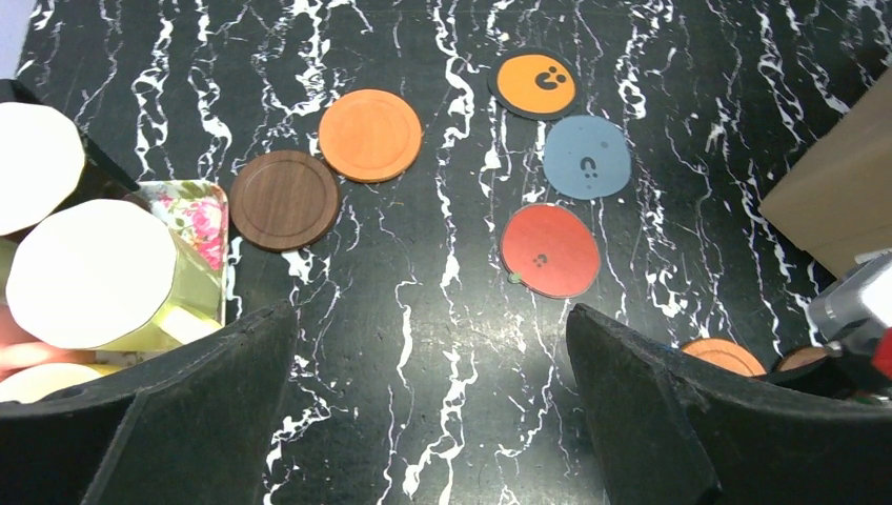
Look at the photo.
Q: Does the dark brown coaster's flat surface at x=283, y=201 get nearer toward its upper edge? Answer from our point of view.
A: No
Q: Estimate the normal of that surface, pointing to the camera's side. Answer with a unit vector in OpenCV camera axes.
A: x=0.10, y=-0.28, z=-0.95
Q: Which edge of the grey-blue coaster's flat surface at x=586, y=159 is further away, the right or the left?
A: The right edge
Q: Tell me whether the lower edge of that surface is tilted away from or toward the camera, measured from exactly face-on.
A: Toward the camera
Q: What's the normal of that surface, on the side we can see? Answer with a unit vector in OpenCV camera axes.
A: x=0.10, y=-0.27, z=-0.96
